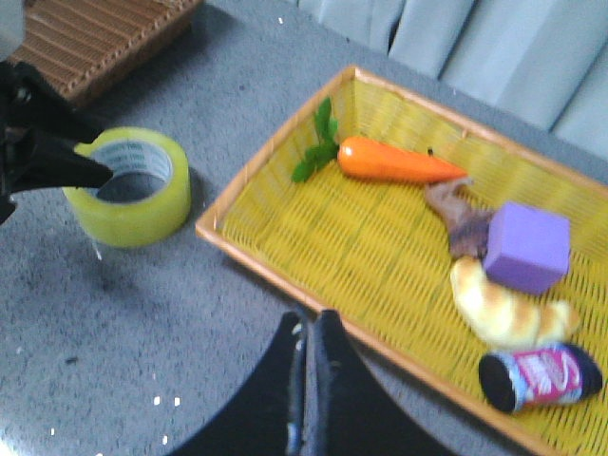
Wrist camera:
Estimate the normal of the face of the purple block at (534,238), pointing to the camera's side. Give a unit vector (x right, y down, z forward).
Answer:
[0.06, -0.52, -0.85]
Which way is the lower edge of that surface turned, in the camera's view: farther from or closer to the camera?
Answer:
closer
